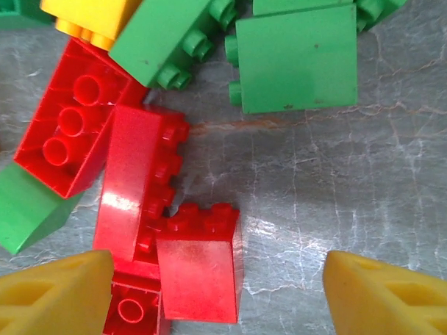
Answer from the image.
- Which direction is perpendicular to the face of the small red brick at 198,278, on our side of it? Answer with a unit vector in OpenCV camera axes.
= (-0.15, 0.27, -0.95)
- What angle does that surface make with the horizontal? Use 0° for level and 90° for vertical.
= 3 deg
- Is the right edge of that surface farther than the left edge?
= no
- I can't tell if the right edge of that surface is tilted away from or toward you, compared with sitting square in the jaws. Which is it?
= toward me
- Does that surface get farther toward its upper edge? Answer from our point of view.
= no
